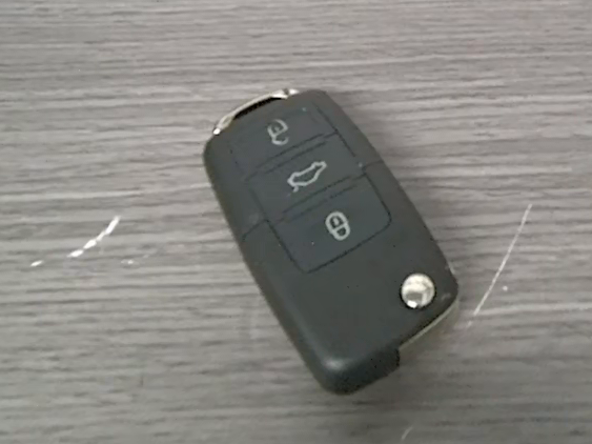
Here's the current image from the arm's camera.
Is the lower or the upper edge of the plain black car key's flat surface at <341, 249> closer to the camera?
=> lower
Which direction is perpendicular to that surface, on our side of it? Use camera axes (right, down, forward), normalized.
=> x=-0.23, y=-0.45, z=-0.87
